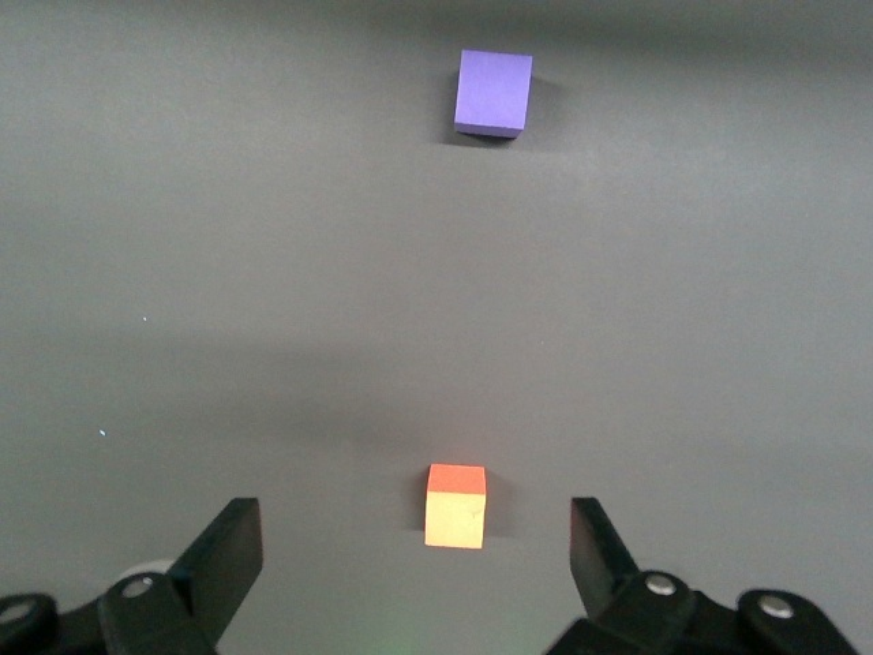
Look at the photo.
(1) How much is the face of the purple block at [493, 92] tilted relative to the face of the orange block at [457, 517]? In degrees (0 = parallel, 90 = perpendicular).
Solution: 2 deg
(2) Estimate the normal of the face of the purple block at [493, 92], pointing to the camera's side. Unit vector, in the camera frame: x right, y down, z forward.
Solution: x=-0.06, y=0.22, z=-0.97
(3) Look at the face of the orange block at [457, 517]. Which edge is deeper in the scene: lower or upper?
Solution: the lower edge
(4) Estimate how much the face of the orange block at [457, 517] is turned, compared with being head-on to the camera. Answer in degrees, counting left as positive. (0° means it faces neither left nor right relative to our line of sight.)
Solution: 0
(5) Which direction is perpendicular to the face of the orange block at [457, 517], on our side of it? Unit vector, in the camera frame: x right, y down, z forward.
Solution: x=-0.04, y=0.19, z=-0.98
